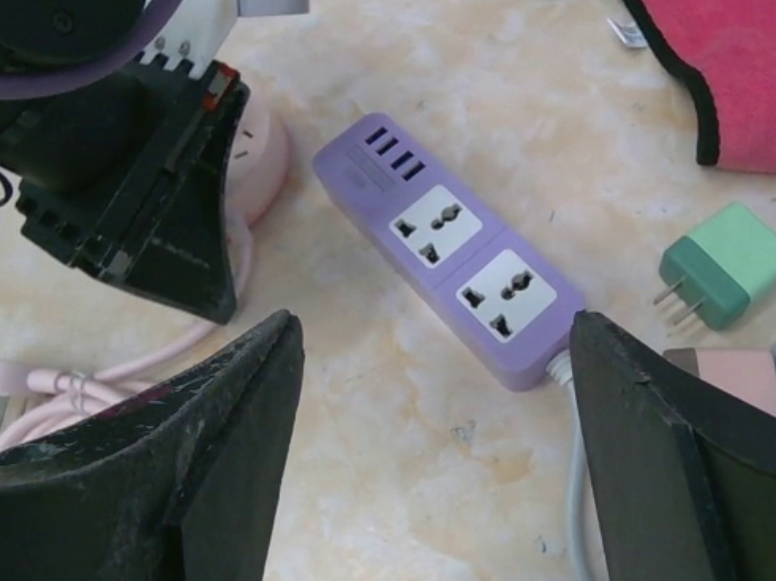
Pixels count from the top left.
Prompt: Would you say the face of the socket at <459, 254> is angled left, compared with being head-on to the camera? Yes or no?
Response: yes

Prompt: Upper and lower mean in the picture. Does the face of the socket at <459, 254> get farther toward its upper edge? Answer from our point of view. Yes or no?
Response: yes

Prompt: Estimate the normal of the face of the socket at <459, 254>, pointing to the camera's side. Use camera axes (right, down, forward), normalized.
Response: x=-0.23, y=-0.38, z=-0.89

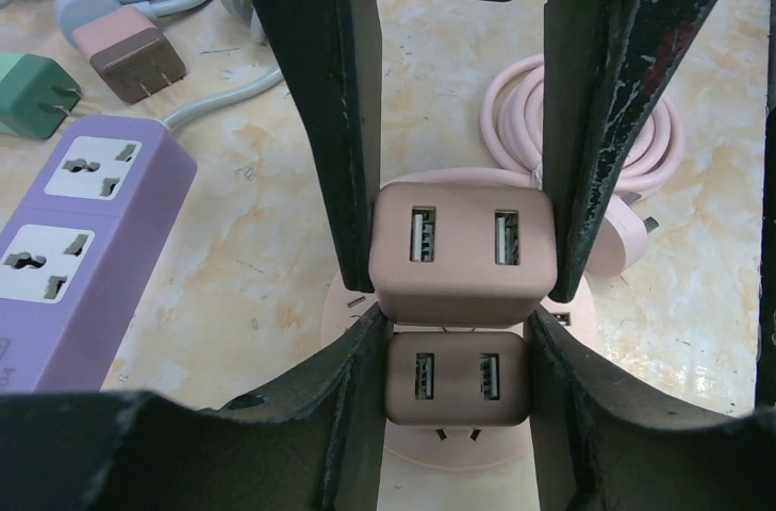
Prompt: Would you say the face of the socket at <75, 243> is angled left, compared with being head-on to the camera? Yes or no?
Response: yes

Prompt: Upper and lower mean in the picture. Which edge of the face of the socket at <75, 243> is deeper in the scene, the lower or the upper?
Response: upper

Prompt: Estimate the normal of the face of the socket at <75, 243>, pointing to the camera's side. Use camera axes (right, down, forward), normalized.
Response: x=-0.13, y=-0.44, z=-0.89

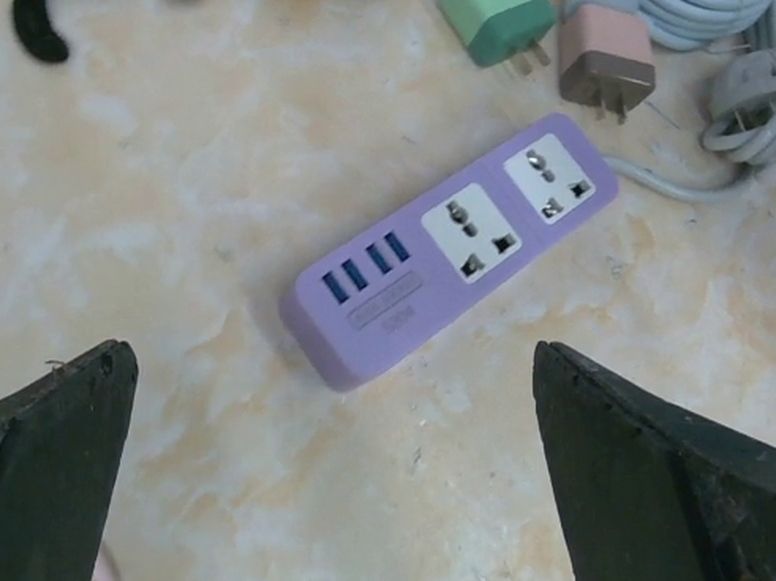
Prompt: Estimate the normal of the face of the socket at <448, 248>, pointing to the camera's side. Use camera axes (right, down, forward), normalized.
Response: x=0.32, y=-0.28, z=-0.90

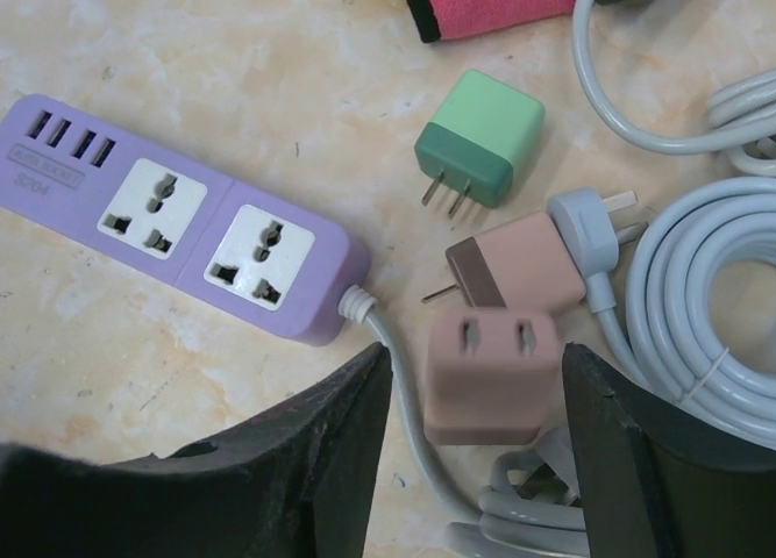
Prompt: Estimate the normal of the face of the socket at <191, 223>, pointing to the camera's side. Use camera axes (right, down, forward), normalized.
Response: x=-0.21, y=-0.21, z=-0.96

